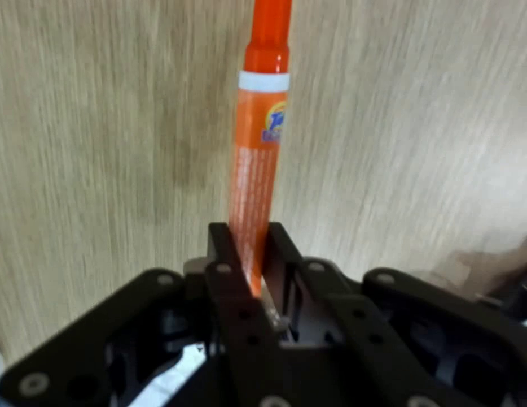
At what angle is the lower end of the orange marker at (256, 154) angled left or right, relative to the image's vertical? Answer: left by 5 deg
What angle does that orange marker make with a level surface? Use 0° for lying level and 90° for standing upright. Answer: 7 deg
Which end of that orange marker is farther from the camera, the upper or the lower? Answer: lower
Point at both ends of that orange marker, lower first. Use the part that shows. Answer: (243, 294) and (270, 0)
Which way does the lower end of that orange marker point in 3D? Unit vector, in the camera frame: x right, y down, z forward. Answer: (-0.09, 0.91, 0.40)
